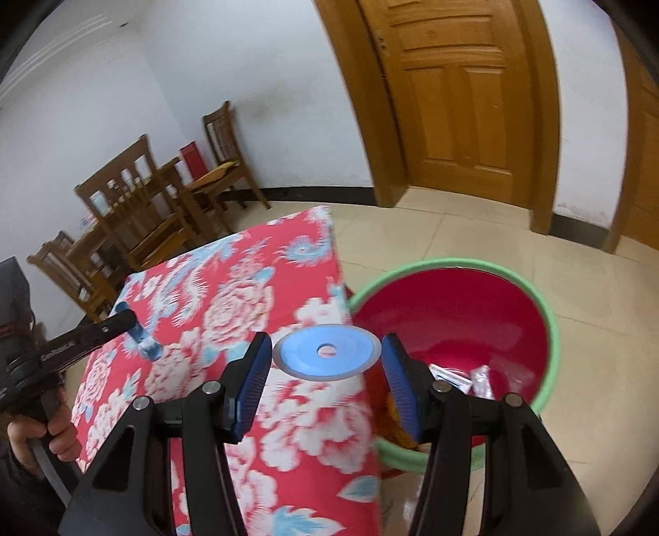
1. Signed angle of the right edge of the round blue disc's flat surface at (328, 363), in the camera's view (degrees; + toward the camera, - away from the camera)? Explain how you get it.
Normal (right, down, forward): [-0.11, -0.66, -0.74]
Result: 7
